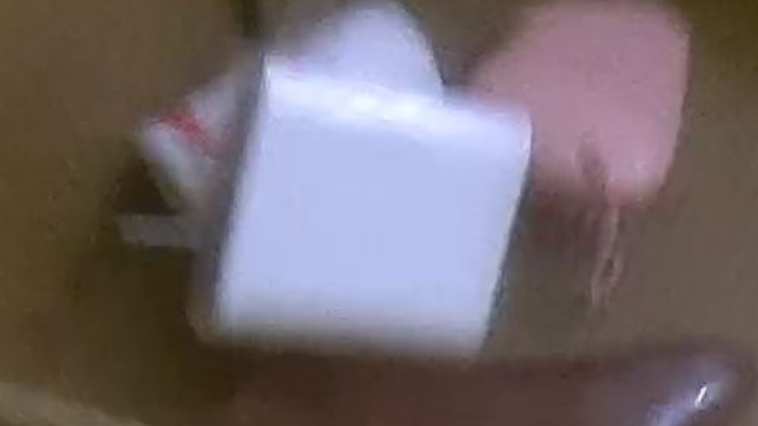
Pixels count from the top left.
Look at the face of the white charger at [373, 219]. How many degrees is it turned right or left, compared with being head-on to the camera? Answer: 18° right
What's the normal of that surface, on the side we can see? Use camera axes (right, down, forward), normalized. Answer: x=0.32, y=0.00, z=-0.95
